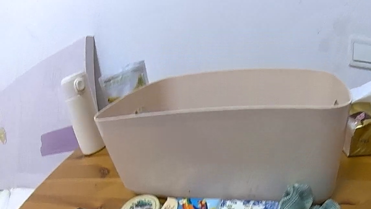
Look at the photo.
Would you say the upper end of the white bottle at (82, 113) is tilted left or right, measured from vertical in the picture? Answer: left
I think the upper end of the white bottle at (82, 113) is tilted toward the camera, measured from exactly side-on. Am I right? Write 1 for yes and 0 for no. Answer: 1
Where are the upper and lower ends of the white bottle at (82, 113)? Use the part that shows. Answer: (74, 73) and (94, 152)
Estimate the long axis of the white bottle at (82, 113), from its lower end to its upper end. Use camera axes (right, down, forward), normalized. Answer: [-0.12, -0.95, -0.28]
